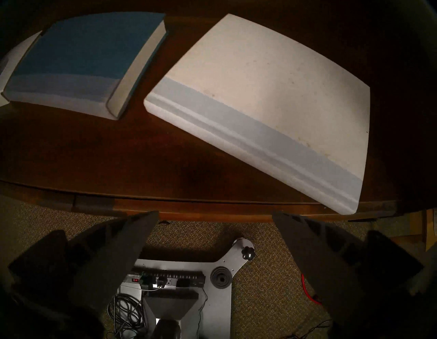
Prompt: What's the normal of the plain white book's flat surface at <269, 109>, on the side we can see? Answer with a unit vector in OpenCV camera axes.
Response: (0.09, -0.26, -0.96)

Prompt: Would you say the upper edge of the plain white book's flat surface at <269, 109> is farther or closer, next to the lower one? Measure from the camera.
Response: Farther.

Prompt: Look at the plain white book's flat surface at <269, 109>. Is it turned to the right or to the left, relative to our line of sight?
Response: Right.

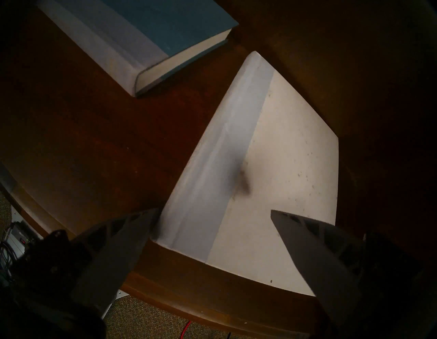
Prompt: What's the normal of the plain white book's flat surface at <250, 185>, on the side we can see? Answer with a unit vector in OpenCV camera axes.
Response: (0.49, -0.21, -0.84)

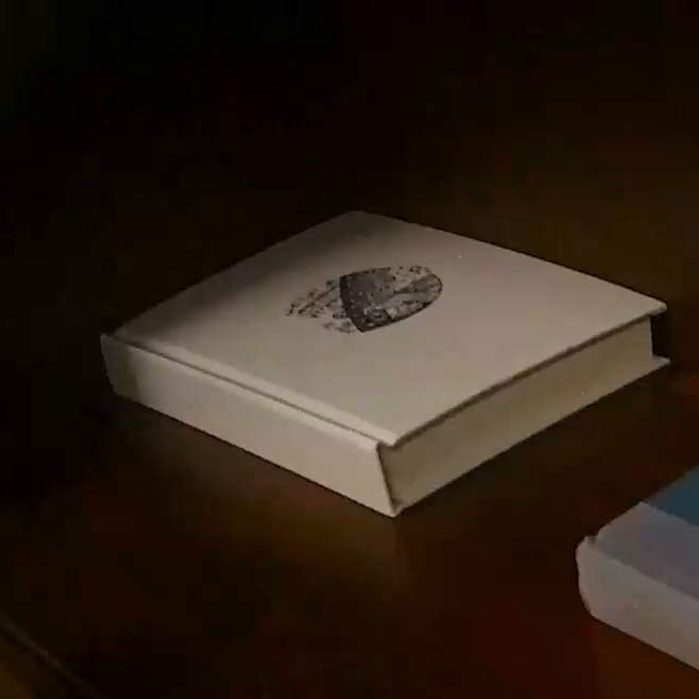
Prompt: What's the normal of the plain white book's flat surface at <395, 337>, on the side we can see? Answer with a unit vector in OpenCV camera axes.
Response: (-0.20, -0.89, -0.41)

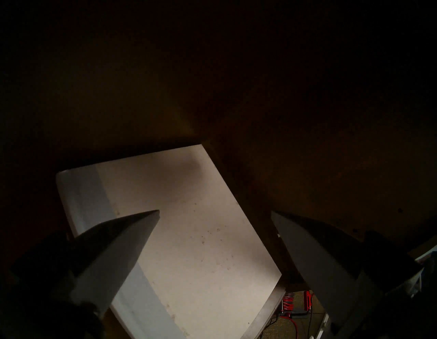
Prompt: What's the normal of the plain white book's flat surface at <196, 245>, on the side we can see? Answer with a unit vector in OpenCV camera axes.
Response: (0.58, -0.49, -0.65)

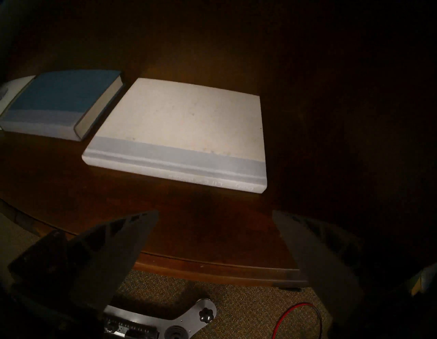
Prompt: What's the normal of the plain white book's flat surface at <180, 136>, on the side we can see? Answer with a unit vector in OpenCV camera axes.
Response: (0.13, -0.54, -0.83)

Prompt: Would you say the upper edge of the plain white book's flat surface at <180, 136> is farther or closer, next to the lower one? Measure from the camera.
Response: Farther.

